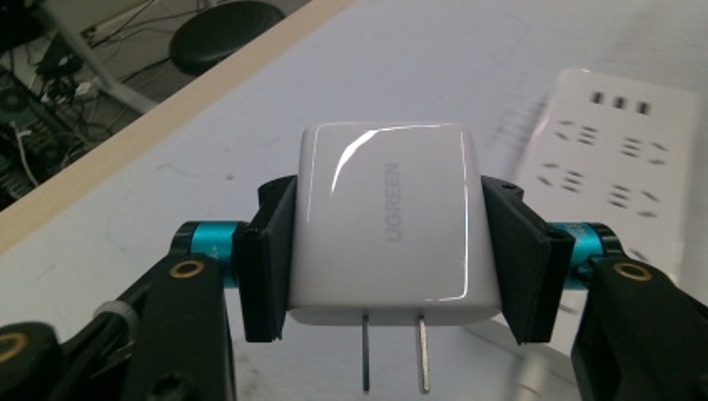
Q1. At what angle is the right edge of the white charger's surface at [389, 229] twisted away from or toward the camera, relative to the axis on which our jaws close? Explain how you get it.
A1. Normal (right, down, forward): (-0.05, -0.42, -0.90)
Line between the fingertips: (1.00, 0.00, 0.00)
Result: 3° toward

